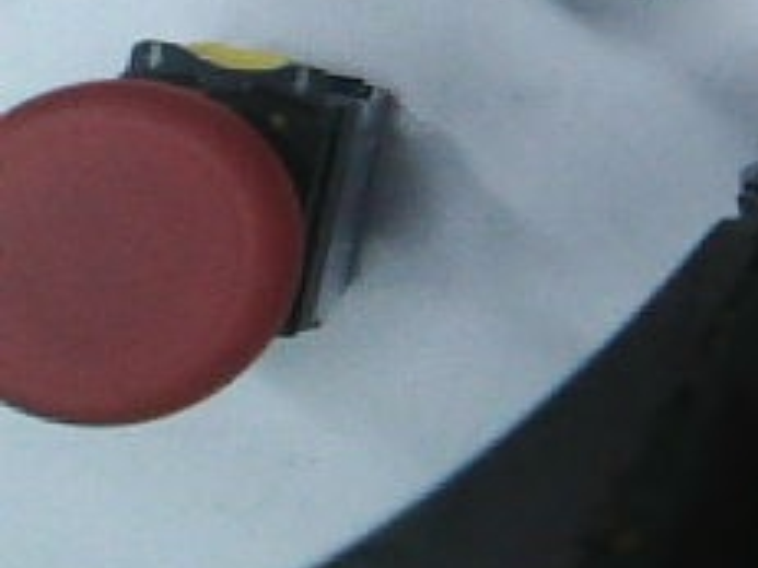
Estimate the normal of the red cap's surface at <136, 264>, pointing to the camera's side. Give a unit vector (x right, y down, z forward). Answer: [-0.14, 0.18, -0.97]
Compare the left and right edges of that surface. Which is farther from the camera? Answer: left
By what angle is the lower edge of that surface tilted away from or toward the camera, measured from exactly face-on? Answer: 10 degrees away
